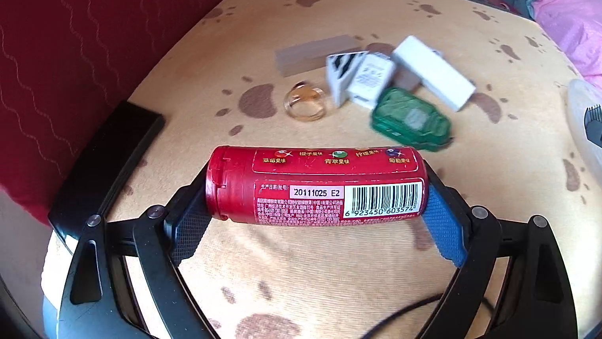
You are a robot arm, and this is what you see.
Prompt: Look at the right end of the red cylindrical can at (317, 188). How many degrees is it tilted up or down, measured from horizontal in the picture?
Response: 0°

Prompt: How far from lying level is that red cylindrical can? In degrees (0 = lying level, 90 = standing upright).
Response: 0°

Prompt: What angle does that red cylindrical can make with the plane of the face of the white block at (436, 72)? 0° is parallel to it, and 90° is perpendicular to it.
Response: 16°

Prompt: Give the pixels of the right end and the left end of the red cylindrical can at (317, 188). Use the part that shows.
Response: (427, 181) and (206, 182)

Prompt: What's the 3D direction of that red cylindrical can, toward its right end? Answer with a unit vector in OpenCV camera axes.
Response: x=1.00, y=0.01, z=-0.04

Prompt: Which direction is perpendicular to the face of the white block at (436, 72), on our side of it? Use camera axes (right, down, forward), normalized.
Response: x=-0.31, y=-0.03, z=-0.95

